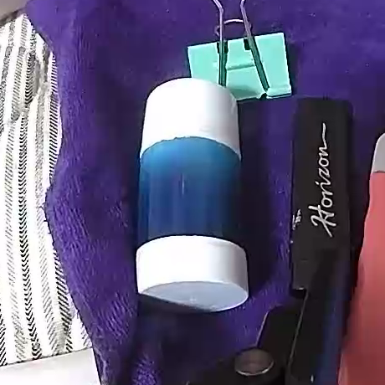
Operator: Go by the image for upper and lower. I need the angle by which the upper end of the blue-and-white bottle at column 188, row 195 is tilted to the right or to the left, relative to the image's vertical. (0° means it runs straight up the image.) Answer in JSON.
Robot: {"direction": "right", "degrees": 1}
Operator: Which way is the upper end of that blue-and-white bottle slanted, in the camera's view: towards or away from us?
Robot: away
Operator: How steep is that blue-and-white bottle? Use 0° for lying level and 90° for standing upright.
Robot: 1°
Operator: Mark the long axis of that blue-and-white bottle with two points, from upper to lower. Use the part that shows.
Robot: column 193, row 77 and column 190, row 313
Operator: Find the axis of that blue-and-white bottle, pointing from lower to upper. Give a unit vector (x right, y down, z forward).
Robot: [0.02, -0.88, 0.47]
